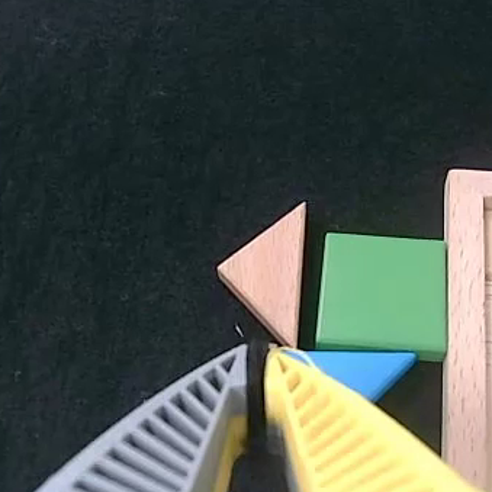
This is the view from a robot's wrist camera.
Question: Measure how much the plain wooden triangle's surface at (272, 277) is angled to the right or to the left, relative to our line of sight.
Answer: to the left by 2 degrees

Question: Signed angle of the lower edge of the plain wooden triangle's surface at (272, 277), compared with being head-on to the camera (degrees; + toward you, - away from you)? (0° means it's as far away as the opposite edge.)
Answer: 27

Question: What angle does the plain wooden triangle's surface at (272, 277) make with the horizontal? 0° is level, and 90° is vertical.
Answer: 2 degrees

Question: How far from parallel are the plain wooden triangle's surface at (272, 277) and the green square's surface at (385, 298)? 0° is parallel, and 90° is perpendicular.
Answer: 2 degrees

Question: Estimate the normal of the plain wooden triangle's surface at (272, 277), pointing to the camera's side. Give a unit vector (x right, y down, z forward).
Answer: [-0.07, -0.49, -0.87]

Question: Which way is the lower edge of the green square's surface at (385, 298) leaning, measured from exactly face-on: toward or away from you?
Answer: toward me

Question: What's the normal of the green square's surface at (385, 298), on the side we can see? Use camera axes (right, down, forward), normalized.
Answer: [-0.08, -0.47, -0.88]

